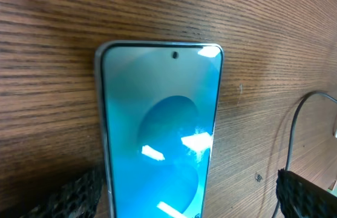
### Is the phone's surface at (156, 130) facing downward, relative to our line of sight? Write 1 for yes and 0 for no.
1

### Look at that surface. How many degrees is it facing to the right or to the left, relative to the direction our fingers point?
Right by 39°.

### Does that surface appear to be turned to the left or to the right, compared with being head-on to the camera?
Right.

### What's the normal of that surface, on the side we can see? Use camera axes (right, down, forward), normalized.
x=0.54, y=0.31, z=-0.78

